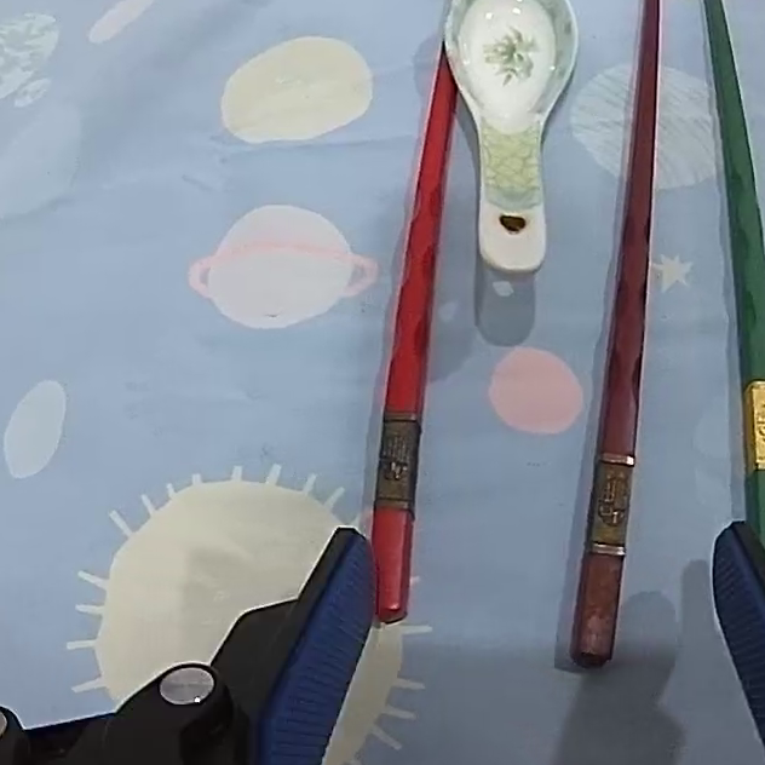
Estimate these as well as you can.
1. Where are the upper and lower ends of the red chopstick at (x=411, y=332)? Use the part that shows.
(x=450, y=43) and (x=386, y=622)
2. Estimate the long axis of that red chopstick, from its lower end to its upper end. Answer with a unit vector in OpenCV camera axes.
x=0.11, y=-0.89, z=0.44
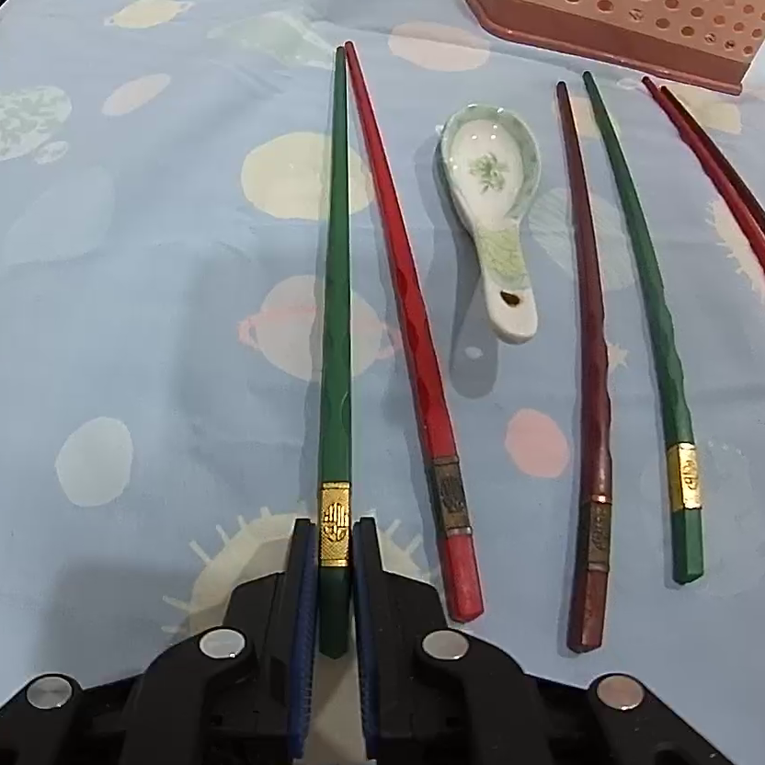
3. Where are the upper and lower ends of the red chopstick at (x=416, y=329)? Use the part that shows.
(x=346, y=42) and (x=468, y=620)
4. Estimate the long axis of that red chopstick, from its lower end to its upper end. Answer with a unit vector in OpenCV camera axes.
x=-0.14, y=-0.88, z=0.45
